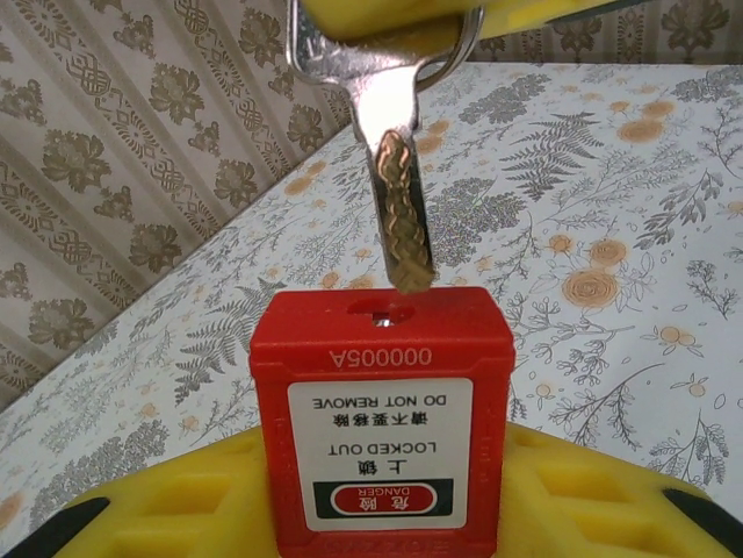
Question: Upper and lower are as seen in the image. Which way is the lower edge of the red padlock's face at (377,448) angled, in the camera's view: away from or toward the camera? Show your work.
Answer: Normal (right, down, forward): (-0.03, 0.33, -0.94)
Result: away

